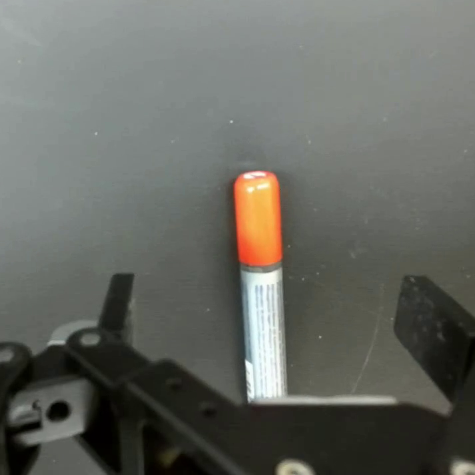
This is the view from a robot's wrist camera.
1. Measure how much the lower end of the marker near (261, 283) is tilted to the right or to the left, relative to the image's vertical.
3° right
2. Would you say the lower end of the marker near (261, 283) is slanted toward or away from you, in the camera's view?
away
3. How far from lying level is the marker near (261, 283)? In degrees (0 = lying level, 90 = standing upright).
1°
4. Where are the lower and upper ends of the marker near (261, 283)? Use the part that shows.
(268, 401) and (255, 171)
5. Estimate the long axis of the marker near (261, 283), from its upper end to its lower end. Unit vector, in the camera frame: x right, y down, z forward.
[0.07, 0.95, 0.32]
